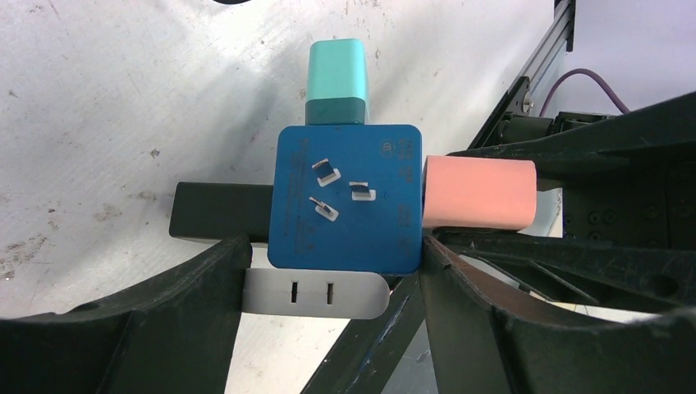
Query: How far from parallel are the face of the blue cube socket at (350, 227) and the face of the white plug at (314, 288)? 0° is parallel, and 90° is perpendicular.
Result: 2 degrees
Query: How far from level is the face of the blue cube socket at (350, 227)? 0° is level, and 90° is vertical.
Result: 63 degrees
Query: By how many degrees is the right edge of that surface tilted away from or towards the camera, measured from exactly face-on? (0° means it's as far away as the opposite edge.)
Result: Towards the camera by 6 degrees
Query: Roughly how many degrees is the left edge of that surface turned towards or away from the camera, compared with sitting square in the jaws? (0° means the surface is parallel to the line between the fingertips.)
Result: Away from the camera by 6 degrees
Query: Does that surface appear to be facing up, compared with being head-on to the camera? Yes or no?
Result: Yes
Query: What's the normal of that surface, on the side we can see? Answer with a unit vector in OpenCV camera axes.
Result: [-0.11, -0.27, -0.96]
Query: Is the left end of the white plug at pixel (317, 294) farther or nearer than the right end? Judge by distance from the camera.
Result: Farther
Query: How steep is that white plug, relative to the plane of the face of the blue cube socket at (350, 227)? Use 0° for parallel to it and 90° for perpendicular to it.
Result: 2 degrees
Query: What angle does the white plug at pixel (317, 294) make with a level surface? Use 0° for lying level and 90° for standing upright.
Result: 53 degrees
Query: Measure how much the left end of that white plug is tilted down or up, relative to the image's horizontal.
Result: Up by 2 degrees
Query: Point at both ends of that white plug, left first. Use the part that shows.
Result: (243, 291) and (389, 297)
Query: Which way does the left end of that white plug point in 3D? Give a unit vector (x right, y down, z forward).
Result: [-1.00, -0.01, 0.09]
